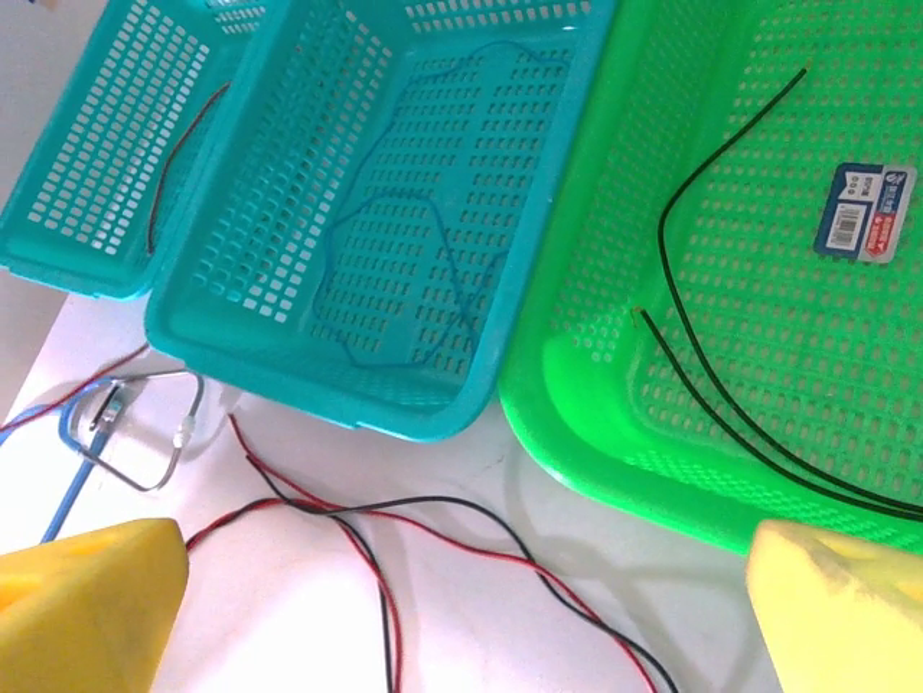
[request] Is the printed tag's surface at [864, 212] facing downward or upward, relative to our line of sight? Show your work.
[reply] Normal (right, down, forward): [-0.44, -0.28, -0.85]
Result: up
